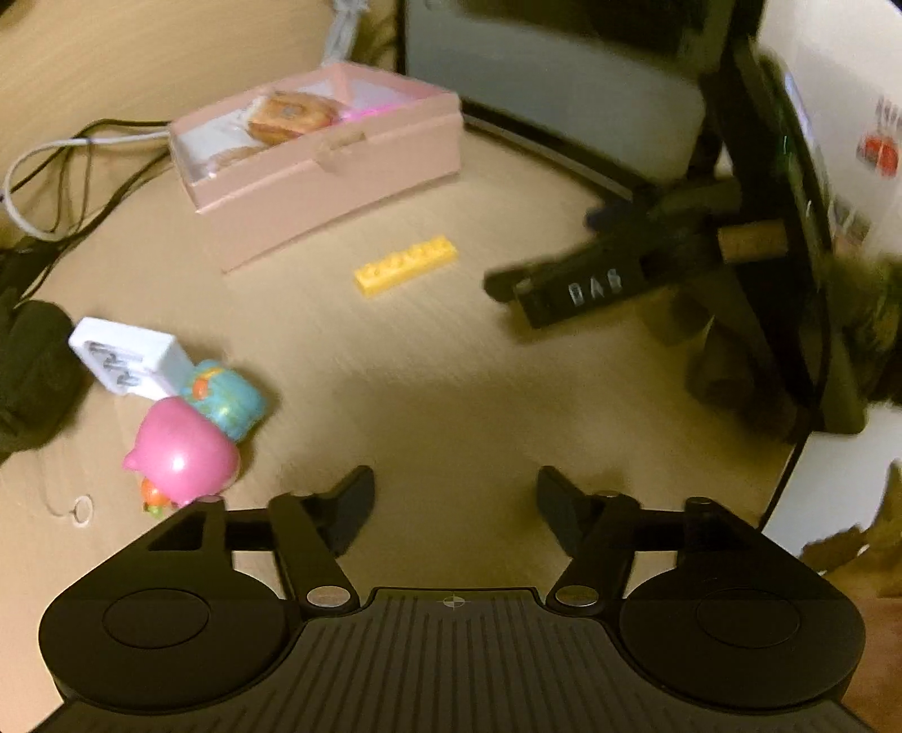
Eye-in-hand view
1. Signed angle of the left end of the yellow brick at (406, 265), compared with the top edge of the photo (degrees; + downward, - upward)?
23
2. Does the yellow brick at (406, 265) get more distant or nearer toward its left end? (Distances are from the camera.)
Nearer.
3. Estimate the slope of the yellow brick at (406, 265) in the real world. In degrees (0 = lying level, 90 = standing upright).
0°.
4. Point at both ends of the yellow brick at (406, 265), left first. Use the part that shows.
(358, 286) and (454, 245)
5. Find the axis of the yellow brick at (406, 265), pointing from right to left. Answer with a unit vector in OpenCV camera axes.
x=-0.82, y=0.45, z=-0.35
